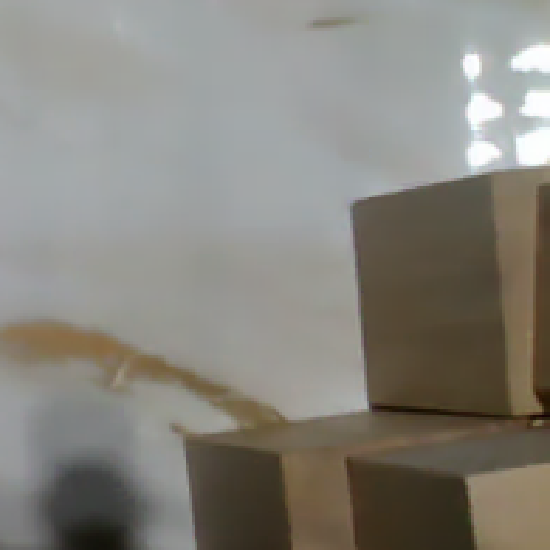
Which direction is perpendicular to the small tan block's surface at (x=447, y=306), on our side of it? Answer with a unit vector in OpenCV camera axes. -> (-0.89, 0.10, -0.45)
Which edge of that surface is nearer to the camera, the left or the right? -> the right edge
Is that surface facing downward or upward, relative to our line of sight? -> downward
